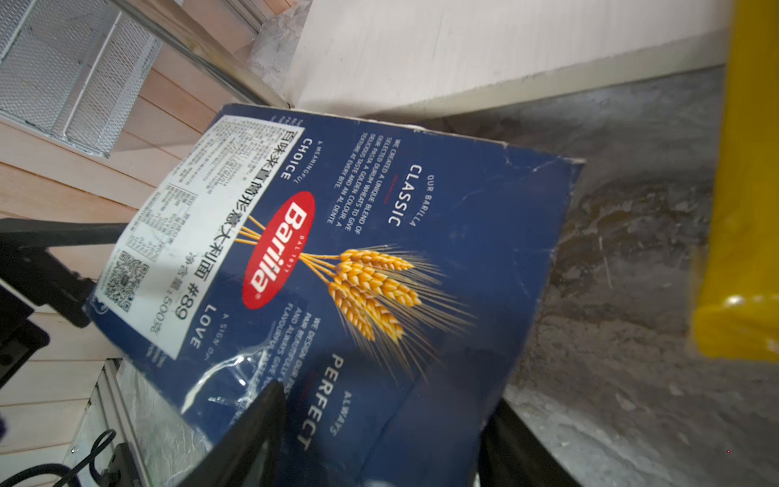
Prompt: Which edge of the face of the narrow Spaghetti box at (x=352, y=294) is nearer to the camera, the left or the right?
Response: Right.

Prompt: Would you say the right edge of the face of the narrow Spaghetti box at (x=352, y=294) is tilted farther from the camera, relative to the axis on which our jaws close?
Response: Nope.

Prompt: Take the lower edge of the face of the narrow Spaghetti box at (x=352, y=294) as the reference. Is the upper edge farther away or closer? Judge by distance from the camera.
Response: Farther away.

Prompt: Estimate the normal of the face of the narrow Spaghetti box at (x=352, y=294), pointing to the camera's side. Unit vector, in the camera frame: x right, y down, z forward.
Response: (-0.20, -0.39, -0.90)

